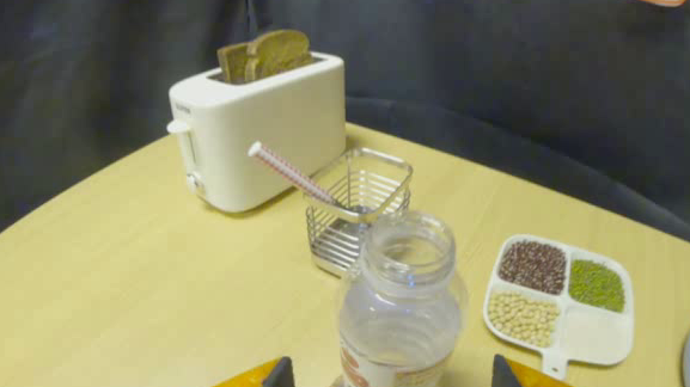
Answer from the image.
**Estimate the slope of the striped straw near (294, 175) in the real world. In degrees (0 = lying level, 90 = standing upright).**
48°

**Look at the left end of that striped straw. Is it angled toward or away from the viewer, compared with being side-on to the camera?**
Toward

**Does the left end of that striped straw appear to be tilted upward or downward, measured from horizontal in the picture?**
Up

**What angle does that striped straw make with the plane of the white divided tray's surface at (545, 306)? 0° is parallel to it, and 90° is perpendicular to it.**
47°

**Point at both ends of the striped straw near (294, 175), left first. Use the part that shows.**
(251, 145) and (337, 206)

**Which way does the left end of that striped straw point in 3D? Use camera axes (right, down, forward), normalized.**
(-0.71, -0.60, -0.37)

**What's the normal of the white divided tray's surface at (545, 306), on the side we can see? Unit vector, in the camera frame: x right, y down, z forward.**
(-0.05, -0.78, -0.62)

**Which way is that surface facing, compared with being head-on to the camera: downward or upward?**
Up

